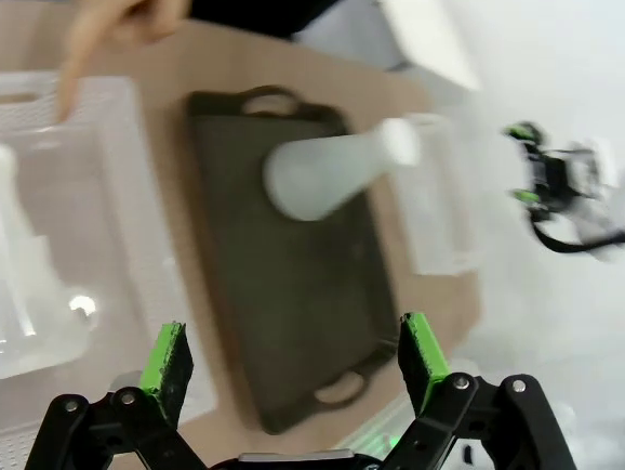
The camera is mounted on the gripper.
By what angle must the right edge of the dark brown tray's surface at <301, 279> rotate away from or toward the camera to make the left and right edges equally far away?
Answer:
turn it toward the camera by 43 degrees
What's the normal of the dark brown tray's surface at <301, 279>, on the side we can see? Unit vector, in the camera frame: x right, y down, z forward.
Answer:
x=0.70, y=-0.17, z=-0.69
